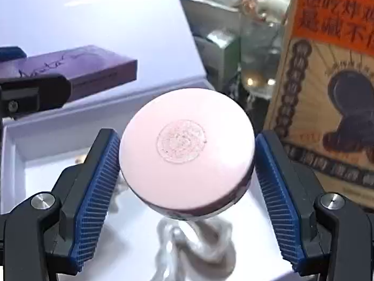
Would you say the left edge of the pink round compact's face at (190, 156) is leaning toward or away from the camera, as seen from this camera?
Away from the camera.
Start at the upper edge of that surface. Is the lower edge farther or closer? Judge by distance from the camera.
Closer.
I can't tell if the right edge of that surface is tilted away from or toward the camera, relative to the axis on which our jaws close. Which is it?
Toward the camera.
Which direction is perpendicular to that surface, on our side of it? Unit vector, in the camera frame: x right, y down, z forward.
[-0.17, -0.46, -0.87]
